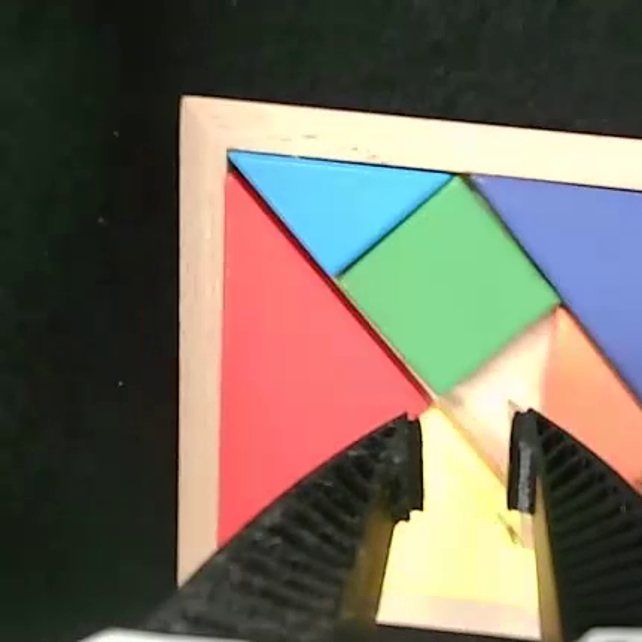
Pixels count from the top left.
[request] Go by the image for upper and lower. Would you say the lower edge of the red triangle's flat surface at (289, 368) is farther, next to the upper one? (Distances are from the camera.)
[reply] yep
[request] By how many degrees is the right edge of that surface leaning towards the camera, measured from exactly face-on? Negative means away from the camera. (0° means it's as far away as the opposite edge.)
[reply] 15
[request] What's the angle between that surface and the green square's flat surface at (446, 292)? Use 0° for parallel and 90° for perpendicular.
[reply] 2 degrees
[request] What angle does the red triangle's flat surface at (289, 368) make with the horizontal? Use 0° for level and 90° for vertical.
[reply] 1 degree
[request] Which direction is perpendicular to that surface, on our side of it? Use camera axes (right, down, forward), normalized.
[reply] x=-0.22, y=0.17, z=-0.96
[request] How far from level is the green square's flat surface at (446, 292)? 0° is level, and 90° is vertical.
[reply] 2 degrees
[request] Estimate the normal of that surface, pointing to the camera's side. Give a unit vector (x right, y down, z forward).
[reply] x=-0.23, y=0.14, z=-0.96
